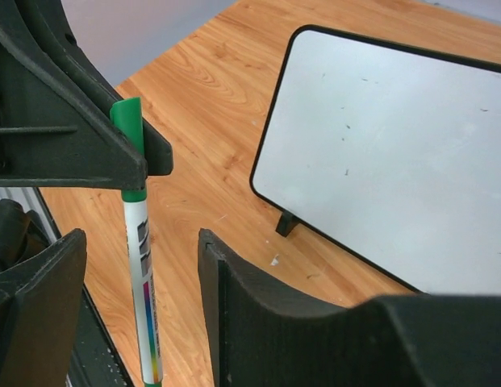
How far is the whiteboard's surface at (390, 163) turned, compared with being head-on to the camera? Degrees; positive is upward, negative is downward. -14
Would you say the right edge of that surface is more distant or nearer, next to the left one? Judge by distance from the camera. nearer
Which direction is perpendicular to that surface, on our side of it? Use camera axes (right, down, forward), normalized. x=-0.59, y=0.29, z=-0.75
